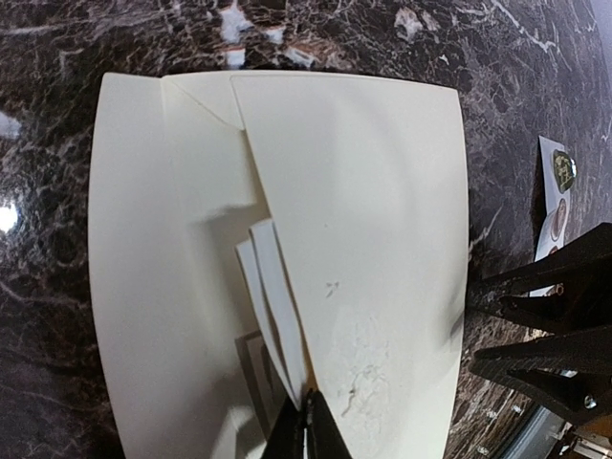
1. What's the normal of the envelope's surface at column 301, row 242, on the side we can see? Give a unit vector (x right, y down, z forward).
x=0.50, y=0.11, z=-0.86
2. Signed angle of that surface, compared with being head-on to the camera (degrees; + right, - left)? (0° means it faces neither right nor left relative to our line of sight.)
30
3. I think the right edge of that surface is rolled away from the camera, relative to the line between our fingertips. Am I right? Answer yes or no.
Yes
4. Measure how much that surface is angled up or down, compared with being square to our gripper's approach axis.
Up by 16°
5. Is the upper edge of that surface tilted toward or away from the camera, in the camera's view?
Toward
